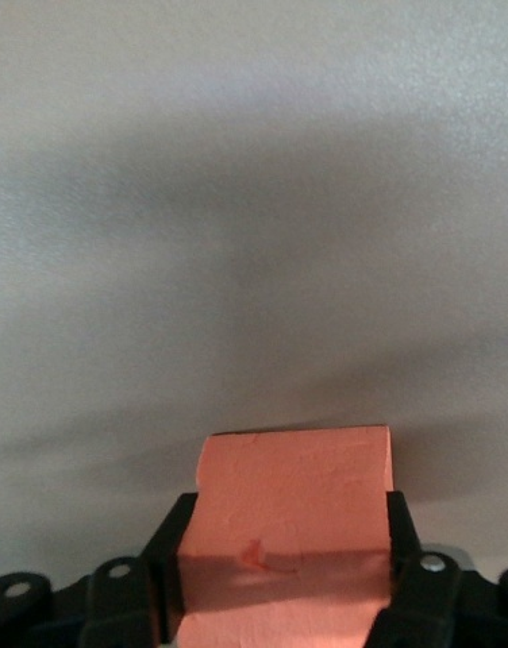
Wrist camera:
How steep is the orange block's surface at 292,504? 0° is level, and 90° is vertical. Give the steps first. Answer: Normal (right, down, forward): x=-0.14, y=-0.91, z=-0.40
Up: x=-0.18, y=0.33, z=-0.93
Result: 84 deg.
